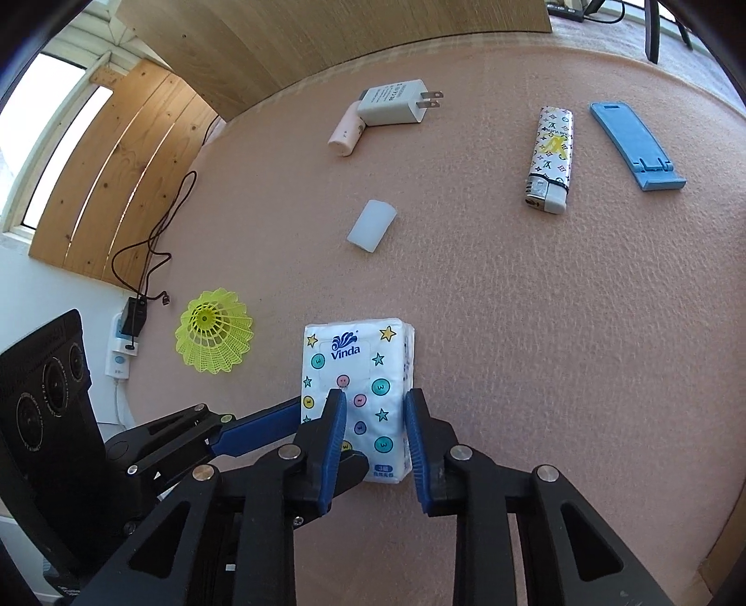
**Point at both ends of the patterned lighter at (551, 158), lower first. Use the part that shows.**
(544, 211) and (555, 106)

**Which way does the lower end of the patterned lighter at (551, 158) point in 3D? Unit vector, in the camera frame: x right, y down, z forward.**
(-0.36, 0.93, -0.07)

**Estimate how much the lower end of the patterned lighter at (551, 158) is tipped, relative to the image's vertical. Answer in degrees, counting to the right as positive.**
-6

